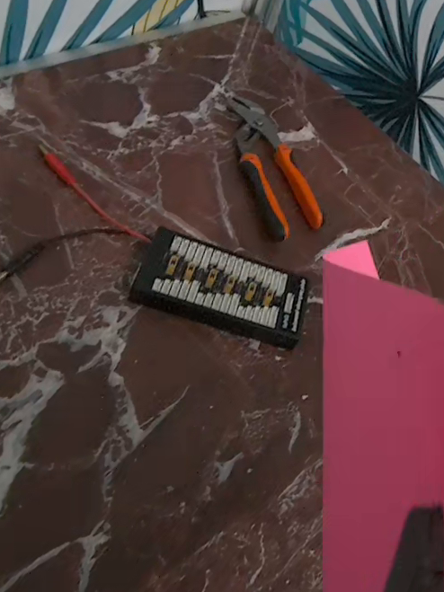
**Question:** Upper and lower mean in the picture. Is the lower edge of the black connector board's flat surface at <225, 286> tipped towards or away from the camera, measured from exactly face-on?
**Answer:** towards

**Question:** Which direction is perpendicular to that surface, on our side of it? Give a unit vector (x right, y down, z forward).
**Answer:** [0.25, -0.55, -0.79]

